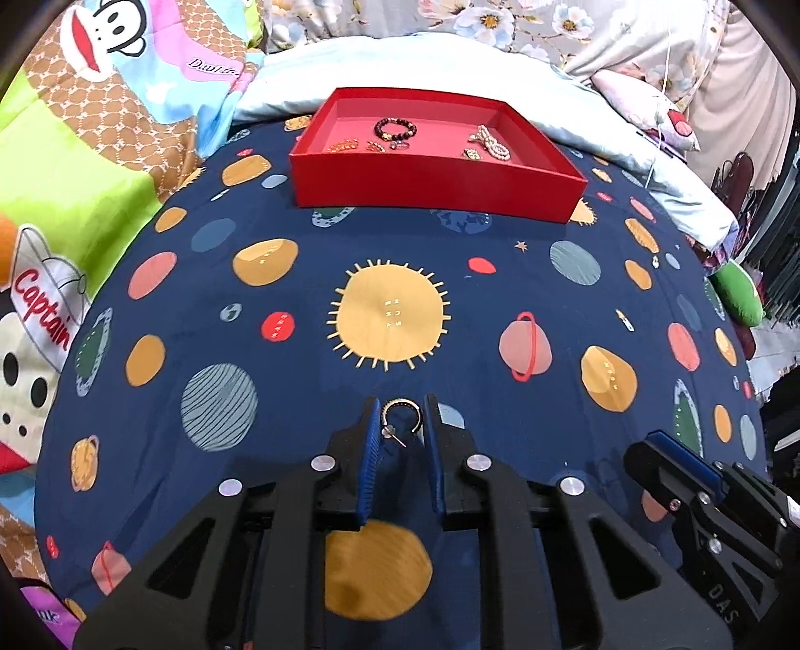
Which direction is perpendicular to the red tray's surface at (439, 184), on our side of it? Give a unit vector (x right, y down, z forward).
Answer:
x=0.03, y=0.86, z=-0.52
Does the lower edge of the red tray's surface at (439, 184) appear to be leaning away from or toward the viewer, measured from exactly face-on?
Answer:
away
